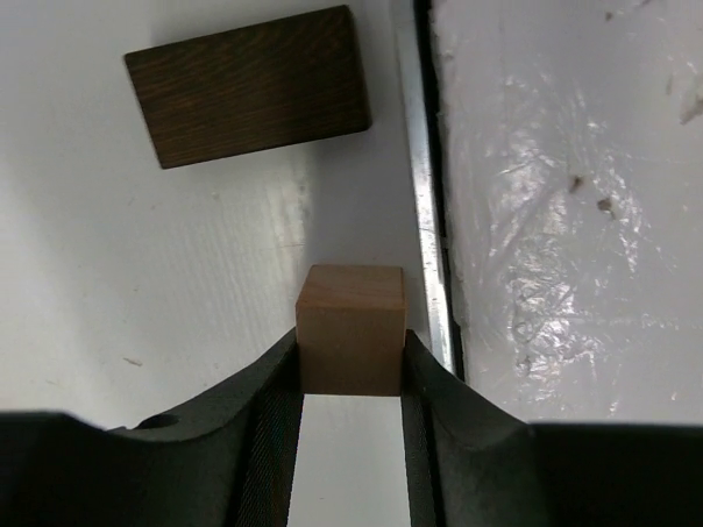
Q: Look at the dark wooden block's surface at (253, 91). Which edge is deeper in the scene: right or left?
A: The left edge
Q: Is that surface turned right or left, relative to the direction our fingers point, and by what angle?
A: Left by 3 degrees
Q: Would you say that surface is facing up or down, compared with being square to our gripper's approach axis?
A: Up
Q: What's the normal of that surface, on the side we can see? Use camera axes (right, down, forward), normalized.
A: x=-0.09, y=0.36, z=-0.93
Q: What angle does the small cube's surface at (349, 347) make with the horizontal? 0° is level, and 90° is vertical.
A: 6 degrees
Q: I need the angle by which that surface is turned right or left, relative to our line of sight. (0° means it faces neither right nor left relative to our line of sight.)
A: Left by 4 degrees
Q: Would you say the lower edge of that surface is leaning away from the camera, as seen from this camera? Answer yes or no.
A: Yes
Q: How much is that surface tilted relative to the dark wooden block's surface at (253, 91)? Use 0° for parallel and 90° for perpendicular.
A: 5 degrees
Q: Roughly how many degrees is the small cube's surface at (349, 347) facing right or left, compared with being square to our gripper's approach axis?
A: 0 degrees
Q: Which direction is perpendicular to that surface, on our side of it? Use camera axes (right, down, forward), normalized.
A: x=-0.06, y=0.28, z=-0.96
